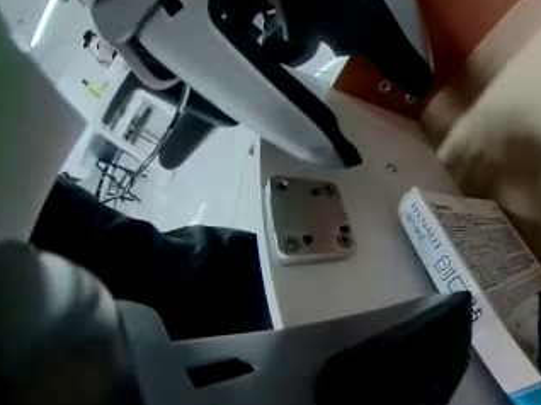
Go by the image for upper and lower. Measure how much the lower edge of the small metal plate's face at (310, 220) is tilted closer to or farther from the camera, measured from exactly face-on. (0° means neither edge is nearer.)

closer to the camera by 34 degrees

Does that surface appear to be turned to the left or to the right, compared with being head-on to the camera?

to the right

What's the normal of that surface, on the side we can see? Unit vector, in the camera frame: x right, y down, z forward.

x=0.20, y=-0.57, z=-0.80

